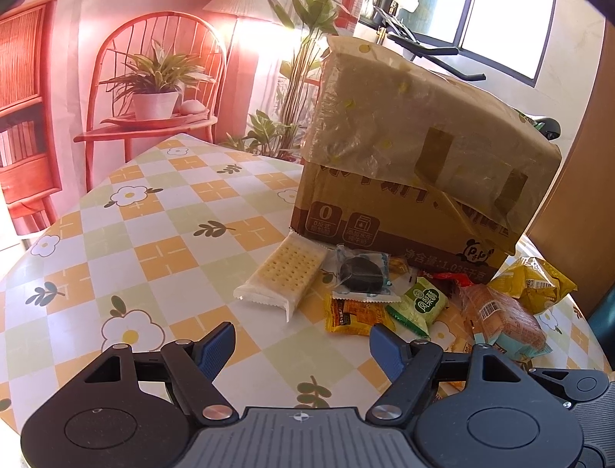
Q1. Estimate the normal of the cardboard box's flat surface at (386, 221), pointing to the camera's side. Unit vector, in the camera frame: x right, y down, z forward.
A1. (-0.12, 0.55, -0.83)

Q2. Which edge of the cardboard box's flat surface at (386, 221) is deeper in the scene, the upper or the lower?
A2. Lower

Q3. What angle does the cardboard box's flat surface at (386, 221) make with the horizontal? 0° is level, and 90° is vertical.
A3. 90 degrees

